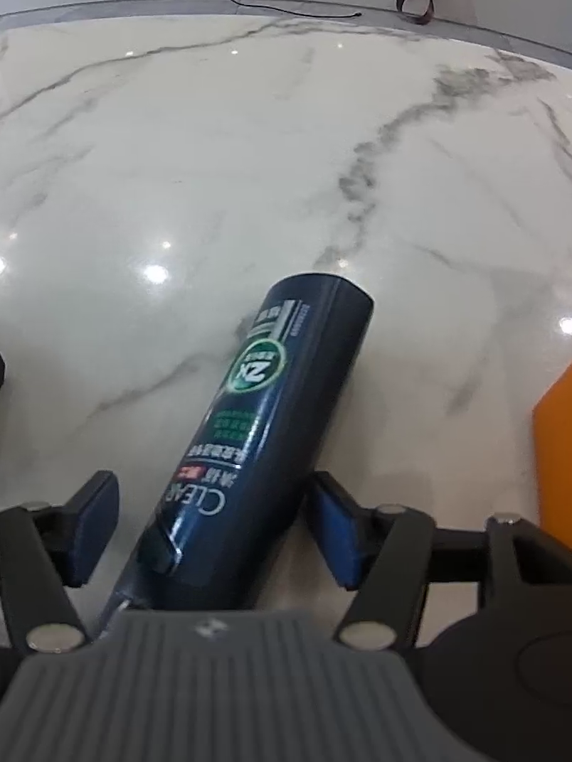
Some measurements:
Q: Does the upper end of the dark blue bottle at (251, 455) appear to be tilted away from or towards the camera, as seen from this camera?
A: Away from the camera.
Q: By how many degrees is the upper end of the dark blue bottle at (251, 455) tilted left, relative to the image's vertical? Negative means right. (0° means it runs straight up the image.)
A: -25
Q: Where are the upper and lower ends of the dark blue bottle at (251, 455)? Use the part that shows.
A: (332, 273) and (163, 633)
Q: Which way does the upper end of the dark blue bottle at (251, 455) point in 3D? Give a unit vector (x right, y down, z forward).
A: (0.37, -0.83, 0.42)
